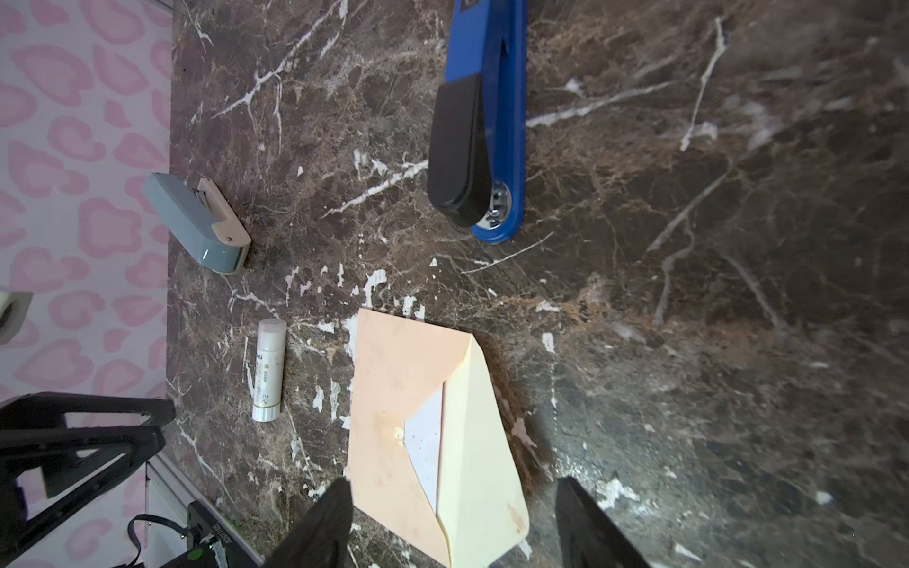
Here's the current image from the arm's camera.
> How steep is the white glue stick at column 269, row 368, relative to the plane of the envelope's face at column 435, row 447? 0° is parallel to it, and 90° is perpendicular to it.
0°
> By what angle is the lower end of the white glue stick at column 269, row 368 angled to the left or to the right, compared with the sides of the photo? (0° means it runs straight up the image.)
3° left
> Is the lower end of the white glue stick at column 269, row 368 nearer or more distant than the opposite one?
more distant
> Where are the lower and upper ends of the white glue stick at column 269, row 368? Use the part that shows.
column 266, row 421 and column 272, row 319
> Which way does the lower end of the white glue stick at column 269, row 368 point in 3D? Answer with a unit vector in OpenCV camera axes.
(-0.12, 0.99, 0.09)
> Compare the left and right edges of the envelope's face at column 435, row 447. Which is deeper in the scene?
left
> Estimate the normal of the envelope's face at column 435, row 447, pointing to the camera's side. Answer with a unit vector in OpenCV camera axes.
(-0.52, 0.01, -0.85)
